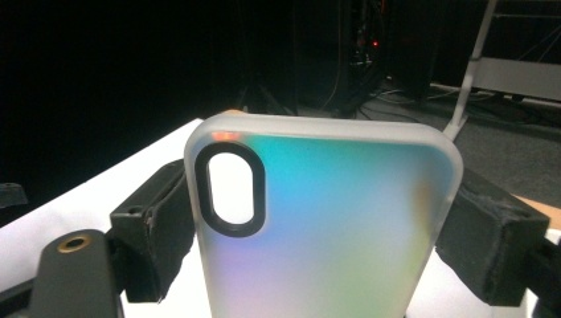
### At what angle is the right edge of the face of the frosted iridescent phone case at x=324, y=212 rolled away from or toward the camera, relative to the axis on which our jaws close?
3 degrees toward the camera

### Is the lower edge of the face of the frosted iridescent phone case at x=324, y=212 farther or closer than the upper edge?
farther

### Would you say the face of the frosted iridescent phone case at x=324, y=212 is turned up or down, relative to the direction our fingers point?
down

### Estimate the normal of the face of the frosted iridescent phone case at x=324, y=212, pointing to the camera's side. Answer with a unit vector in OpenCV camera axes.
x=-0.04, y=0.44, z=-0.90

